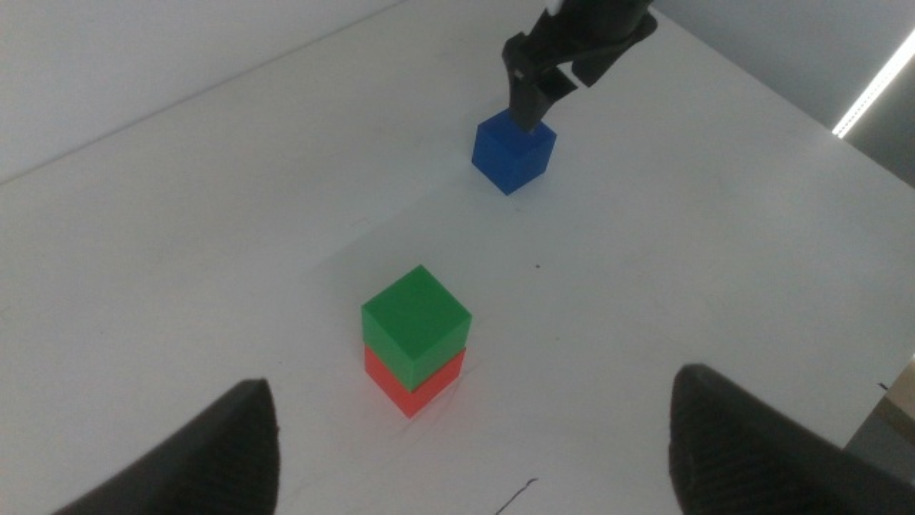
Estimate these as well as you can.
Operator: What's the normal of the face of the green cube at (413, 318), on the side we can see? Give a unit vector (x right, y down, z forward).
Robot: [0.09, -0.45, -0.89]
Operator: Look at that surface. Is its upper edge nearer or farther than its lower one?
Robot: farther
